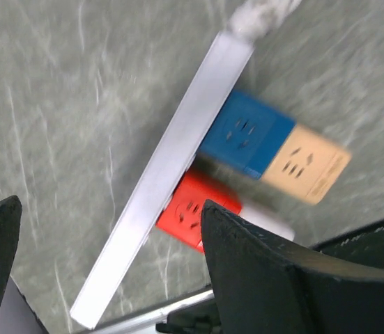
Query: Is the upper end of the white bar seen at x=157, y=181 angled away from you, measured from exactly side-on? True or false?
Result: false
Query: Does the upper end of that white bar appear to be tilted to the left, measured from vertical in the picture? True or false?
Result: false
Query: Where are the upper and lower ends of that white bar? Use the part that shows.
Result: x=235, y=36 and x=80, y=323
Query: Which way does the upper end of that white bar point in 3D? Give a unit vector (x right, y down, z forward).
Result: [0.48, -0.86, -0.16]
